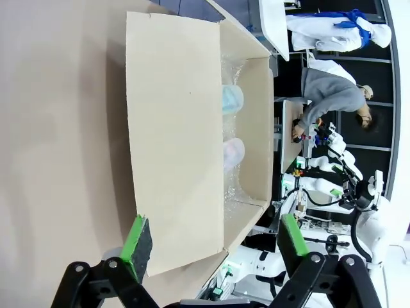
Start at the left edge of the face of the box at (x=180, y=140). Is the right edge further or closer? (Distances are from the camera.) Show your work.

Normal (right, down, forward): [0.56, 0.12, -0.82]
Result: further

